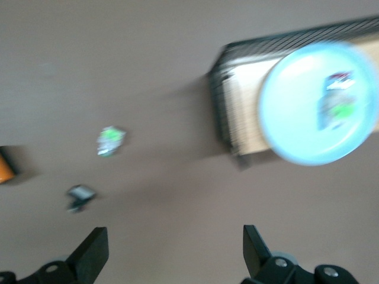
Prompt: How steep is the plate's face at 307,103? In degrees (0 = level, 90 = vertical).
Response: 1°

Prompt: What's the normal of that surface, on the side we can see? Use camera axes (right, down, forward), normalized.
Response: x=0.02, y=0.18, z=-0.98

